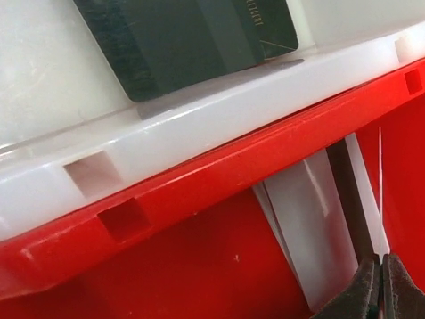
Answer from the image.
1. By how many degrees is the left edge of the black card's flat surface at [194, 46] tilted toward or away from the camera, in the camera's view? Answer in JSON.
{"direction": "toward", "degrees": 19}
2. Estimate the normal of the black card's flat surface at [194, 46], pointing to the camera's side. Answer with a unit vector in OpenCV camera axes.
x=0.35, y=0.04, z=-0.94
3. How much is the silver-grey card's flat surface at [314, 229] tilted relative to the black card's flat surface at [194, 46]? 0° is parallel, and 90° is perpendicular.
2 degrees.
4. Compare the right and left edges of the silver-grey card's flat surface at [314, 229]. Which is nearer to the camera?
The left edge.
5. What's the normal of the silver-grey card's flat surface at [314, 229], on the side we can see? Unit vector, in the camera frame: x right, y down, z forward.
x=0.36, y=0.07, z=-0.93
